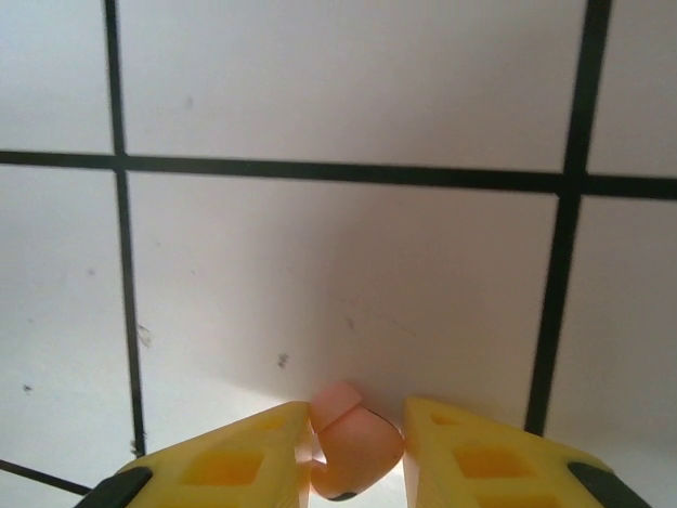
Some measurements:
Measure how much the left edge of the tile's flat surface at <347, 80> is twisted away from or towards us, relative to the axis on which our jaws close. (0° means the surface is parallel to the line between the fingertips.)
17° away from us

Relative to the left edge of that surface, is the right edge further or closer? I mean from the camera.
Closer

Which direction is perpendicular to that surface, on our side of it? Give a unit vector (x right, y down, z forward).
[-0.31, 0.17, -0.93]

